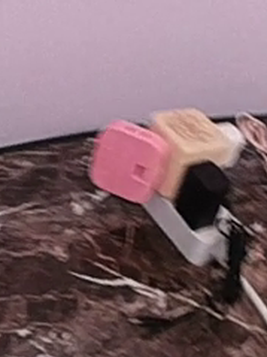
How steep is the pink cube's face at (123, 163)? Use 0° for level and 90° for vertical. 88 degrees.
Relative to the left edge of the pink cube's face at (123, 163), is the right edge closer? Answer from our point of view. Yes.
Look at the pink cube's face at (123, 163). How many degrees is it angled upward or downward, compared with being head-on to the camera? 33 degrees down.
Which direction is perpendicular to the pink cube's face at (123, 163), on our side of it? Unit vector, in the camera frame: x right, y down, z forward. (-0.34, 0.53, -0.78)
